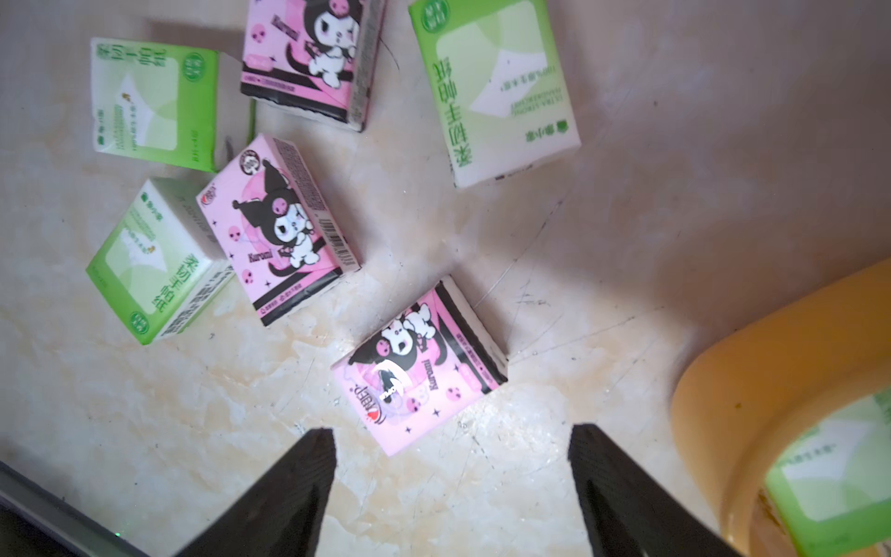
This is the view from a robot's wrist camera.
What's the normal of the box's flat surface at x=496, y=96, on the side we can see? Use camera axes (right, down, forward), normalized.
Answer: (-0.19, 0.15, -0.97)
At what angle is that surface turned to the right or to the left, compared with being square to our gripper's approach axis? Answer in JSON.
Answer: {"direction": "left", "degrees": 11}
